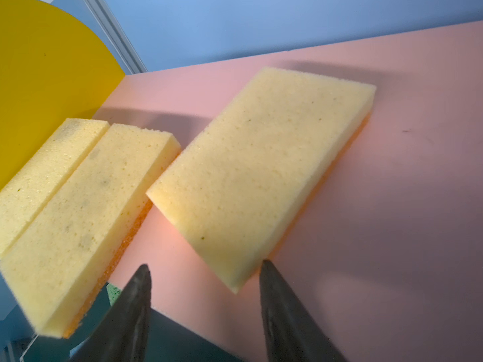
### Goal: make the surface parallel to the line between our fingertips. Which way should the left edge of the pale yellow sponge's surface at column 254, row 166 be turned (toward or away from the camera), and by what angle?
turn it toward the camera by 21 degrees

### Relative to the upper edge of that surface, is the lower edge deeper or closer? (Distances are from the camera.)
closer

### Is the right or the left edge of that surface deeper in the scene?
the left edge

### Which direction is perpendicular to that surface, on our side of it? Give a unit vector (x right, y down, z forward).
x=-0.22, y=-0.47, z=-0.85

